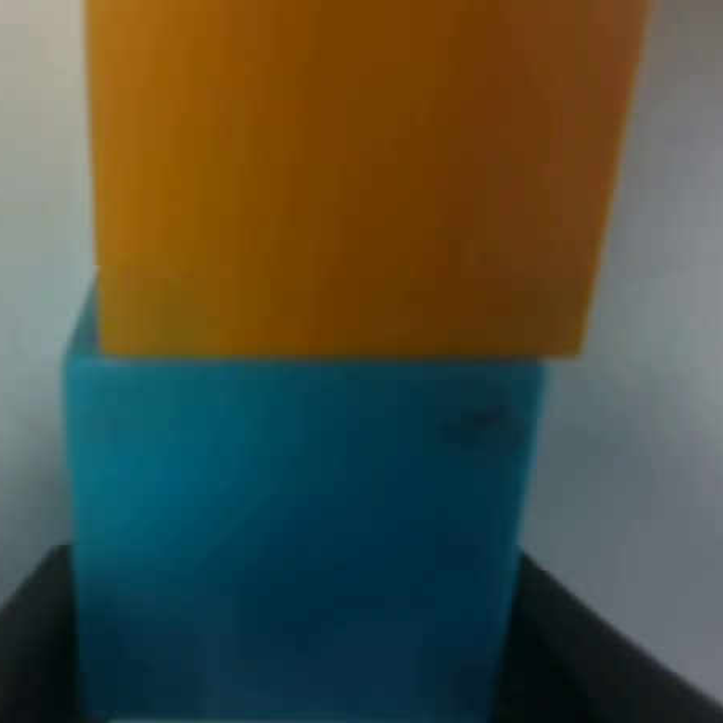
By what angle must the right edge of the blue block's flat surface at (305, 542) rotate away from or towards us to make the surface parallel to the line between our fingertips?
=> Turn it away from us by 1 deg
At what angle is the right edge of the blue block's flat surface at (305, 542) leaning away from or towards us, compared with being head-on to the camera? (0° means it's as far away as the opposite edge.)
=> Away by 5 deg
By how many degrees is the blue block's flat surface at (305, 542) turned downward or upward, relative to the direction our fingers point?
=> Down by 1 deg
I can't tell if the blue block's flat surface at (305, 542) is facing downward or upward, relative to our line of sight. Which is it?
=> Down
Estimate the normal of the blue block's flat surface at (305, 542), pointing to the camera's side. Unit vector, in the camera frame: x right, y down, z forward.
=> (0.13, 0.42, -0.90)
